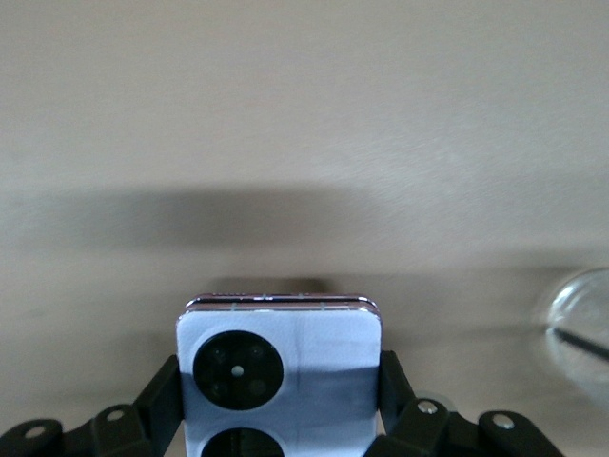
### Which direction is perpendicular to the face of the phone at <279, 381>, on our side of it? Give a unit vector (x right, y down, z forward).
(0.04, 0.16, -0.99)

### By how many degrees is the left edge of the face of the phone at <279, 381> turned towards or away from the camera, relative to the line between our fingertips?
towards the camera by 2°

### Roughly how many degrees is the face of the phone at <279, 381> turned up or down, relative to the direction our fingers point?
down by 3°

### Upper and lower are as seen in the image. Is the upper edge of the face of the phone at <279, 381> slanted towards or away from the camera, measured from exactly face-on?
towards the camera

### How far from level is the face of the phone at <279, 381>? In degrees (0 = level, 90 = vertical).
7°

